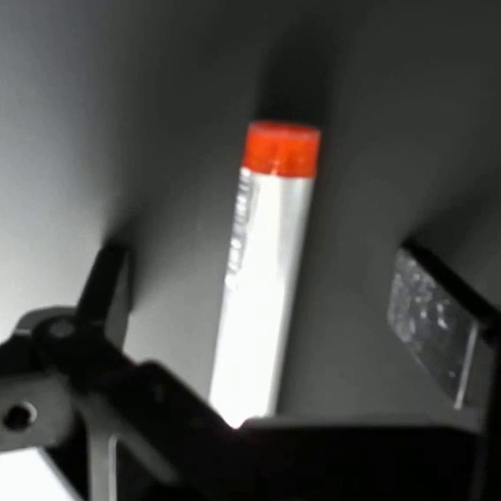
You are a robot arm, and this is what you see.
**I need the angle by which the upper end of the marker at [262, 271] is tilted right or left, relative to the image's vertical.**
9° right.

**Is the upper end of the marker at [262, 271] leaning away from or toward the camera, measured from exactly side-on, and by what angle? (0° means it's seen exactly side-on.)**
25° toward.

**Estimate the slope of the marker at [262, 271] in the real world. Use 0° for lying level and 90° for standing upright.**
2°.

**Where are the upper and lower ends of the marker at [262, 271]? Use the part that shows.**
[286, 122] and [237, 425]

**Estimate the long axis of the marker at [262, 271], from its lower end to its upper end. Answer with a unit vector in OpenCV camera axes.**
[0.14, -0.91, -0.38]

